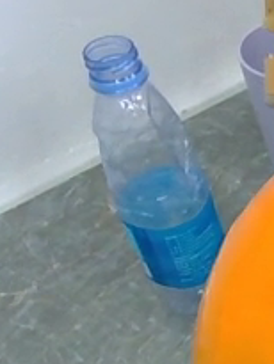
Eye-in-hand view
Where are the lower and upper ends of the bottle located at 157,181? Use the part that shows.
203,311 and 105,36
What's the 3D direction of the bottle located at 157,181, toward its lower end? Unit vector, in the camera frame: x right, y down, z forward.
(0.27, 0.82, 0.50)
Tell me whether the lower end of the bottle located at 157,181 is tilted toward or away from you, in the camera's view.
away from me
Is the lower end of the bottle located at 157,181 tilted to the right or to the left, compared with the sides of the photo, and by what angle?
19 degrees to the right
